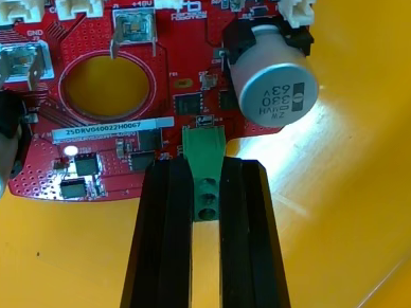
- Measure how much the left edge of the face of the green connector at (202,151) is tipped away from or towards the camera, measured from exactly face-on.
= 2° towards the camera.
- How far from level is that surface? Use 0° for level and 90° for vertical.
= 59°.
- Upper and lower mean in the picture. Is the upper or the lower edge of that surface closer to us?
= The lower edge.
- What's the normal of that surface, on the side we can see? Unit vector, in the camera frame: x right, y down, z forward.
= (0.04, -0.34, -0.94)
